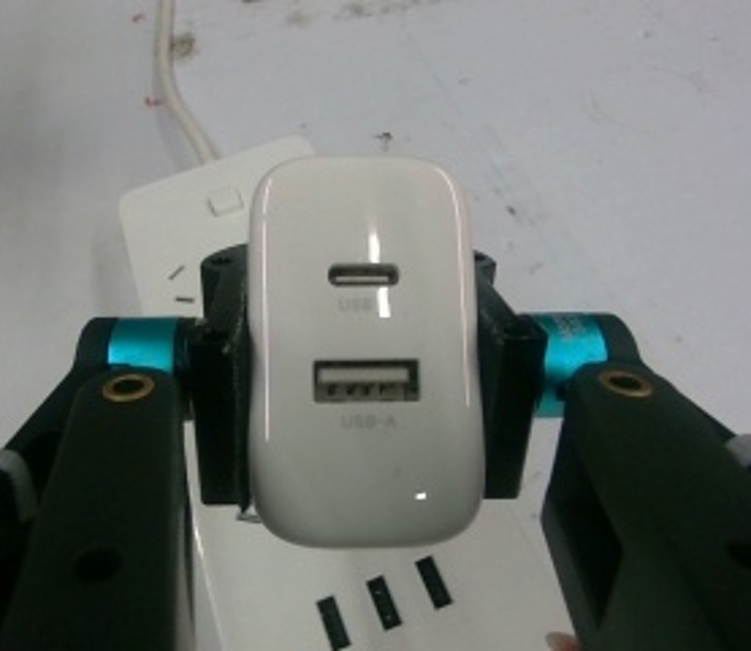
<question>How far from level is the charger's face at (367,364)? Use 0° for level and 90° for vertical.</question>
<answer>22°</answer>
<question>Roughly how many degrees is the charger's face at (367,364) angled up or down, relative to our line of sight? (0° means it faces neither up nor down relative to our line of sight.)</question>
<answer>8° up</answer>
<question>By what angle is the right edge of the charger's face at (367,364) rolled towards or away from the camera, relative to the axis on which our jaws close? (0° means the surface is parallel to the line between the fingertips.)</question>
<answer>4° towards the camera</answer>
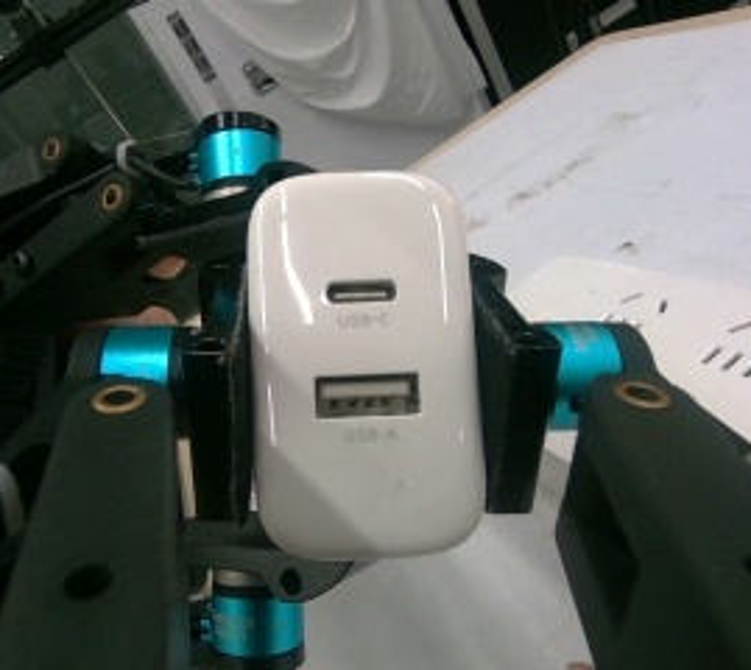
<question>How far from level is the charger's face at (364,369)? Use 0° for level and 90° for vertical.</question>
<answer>65°</answer>
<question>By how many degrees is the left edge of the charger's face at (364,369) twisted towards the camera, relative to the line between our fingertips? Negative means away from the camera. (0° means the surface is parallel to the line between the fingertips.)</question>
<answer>3</answer>
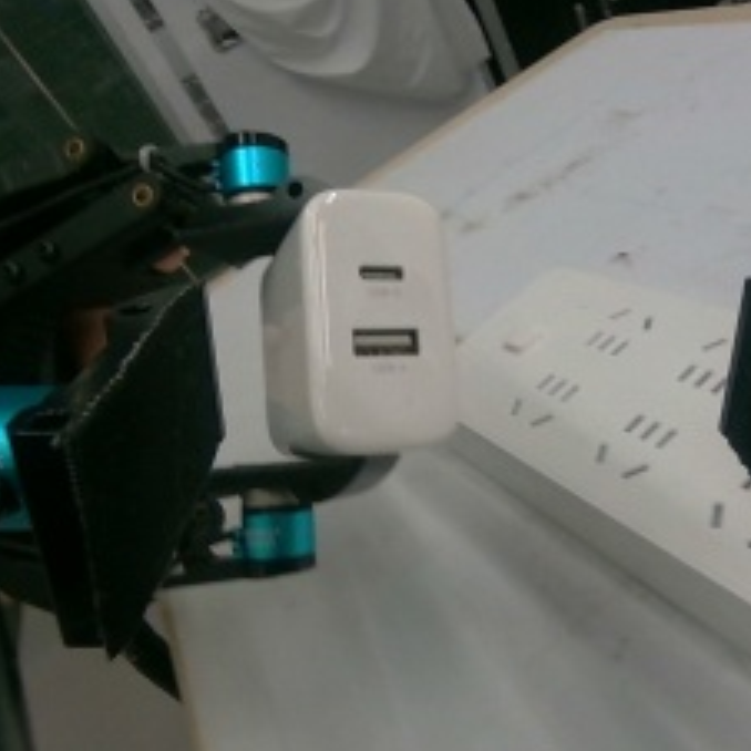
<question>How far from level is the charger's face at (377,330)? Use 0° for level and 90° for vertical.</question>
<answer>62°</answer>
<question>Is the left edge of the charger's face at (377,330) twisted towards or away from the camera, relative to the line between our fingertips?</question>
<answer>Towards the camera</answer>
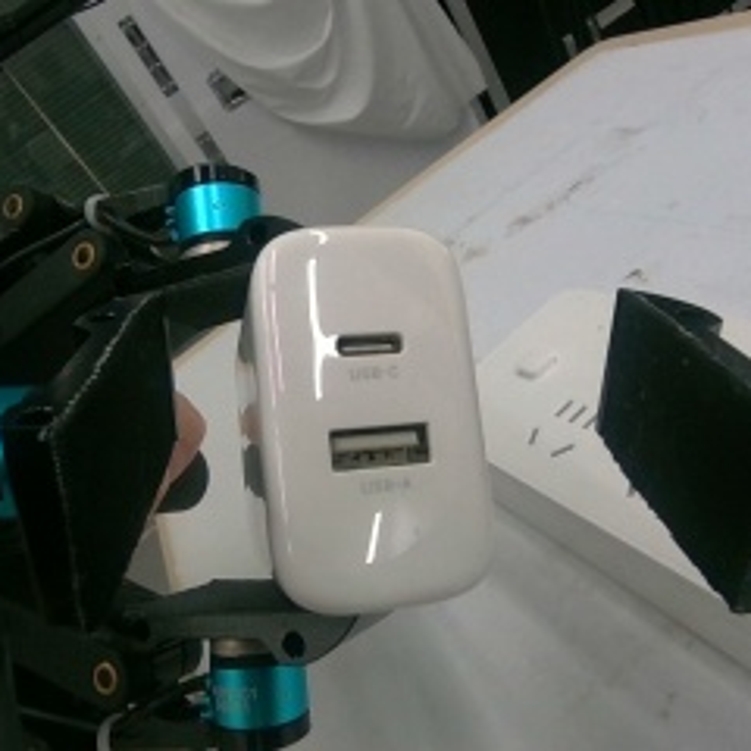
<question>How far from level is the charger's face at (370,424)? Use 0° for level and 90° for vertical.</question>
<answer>61°</answer>
